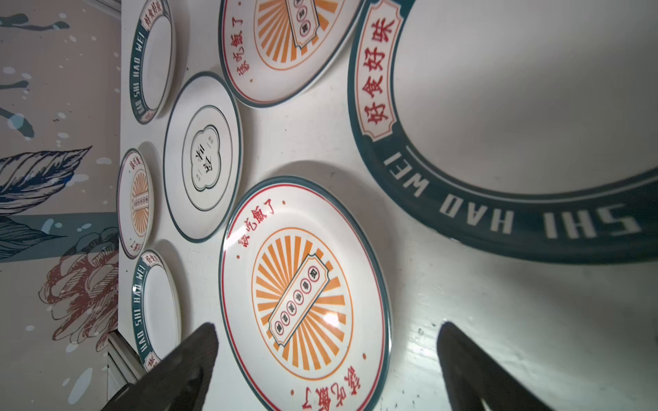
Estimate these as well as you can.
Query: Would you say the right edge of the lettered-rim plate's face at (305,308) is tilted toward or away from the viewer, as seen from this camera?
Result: toward
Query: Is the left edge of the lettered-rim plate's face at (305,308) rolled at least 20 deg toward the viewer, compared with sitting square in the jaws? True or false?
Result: false
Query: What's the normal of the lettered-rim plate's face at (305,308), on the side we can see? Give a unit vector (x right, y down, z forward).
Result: (-0.57, -0.03, -0.82)
